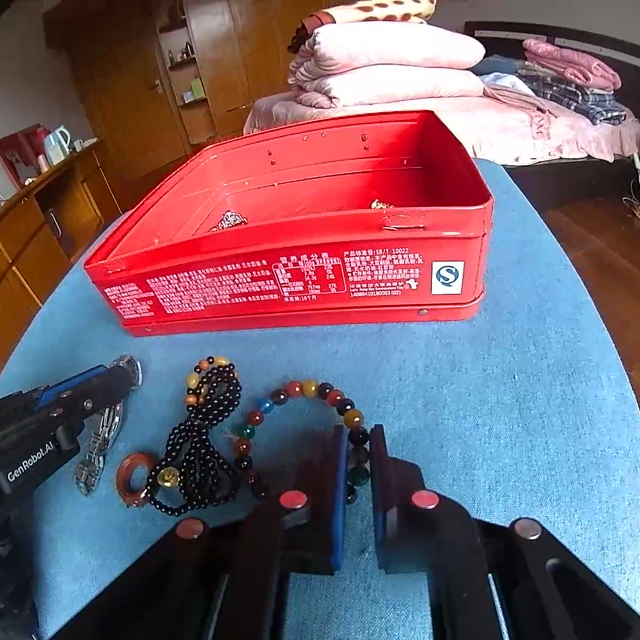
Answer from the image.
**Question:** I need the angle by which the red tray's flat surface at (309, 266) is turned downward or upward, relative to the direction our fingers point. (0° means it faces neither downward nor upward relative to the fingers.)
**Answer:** downward by 37 deg

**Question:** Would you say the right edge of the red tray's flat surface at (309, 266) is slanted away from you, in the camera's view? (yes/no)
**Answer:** no

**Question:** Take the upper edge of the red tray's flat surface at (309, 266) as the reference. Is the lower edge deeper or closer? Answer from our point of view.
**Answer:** deeper

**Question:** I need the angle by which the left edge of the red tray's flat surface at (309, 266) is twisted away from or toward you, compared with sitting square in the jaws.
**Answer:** away from me by 4 deg

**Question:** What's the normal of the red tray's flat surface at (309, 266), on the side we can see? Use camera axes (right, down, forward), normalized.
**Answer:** [-0.14, 0.72, -0.68]

